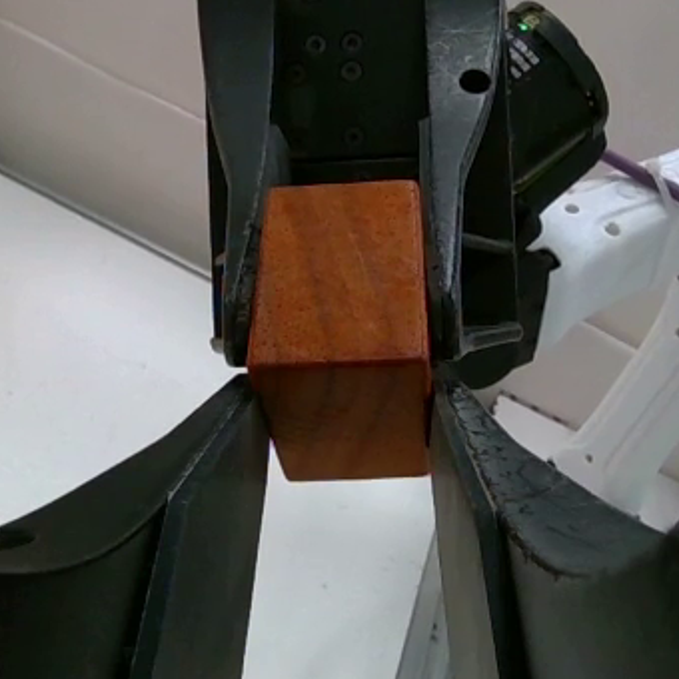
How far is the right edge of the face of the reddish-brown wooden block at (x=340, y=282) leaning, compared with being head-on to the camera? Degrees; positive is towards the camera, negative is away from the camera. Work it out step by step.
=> Normal (right, down, forward): (-0.10, -0.56, -0.82)
Result: 7
